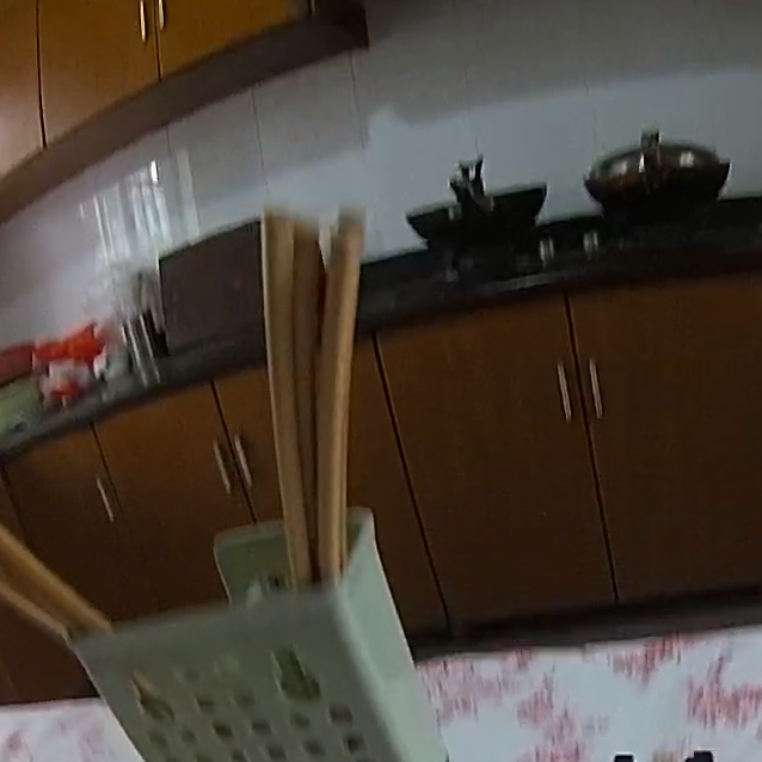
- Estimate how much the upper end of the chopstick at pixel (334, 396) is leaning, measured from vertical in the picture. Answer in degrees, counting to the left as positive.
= -3
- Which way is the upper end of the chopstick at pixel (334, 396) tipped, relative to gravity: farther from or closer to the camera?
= Closer.
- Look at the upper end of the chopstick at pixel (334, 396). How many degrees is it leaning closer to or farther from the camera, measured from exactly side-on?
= Closer by 37 degrees.
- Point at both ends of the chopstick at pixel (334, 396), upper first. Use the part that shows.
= (351, 212) and (332, 582)
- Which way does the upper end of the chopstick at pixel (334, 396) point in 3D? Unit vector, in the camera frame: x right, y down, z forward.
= (0.07, -0.83, -0.55)
